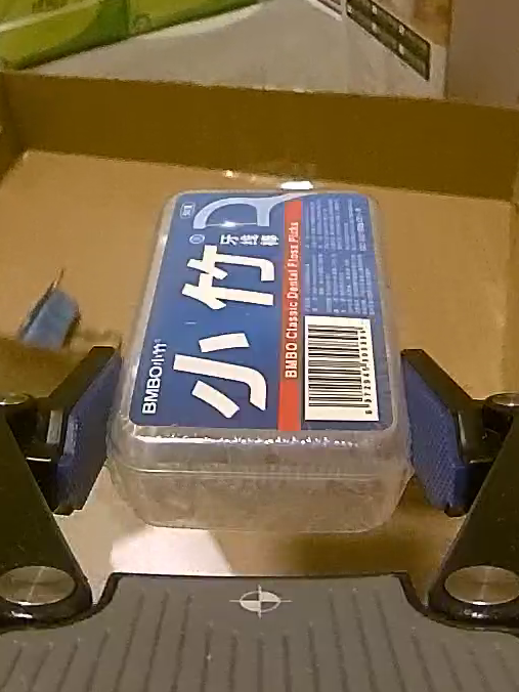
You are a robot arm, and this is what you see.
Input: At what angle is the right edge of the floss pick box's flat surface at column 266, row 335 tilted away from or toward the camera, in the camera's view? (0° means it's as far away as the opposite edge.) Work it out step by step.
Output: Normal (right, down, forward): (-0.04, -0.70, -0.72)
Result: 2 deg toward the camera
